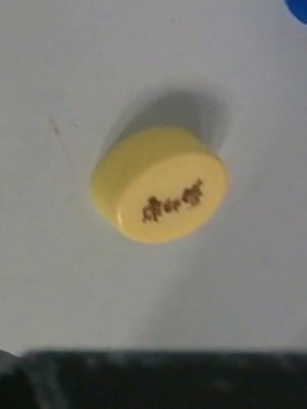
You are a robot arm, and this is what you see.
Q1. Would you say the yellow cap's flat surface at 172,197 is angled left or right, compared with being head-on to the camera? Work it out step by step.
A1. Normal (right, down, forward): [0.48, 0.55, -0.69]
Result: Right

